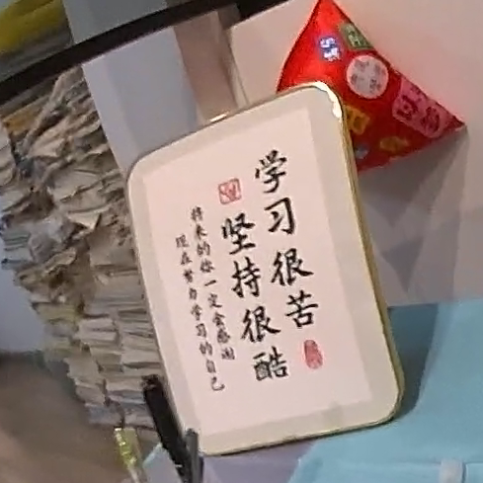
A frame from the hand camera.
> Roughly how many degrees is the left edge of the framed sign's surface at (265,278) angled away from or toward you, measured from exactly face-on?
Away by 28°
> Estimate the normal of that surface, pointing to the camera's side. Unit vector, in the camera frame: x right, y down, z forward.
[-0.50, 0.01, -0.86]
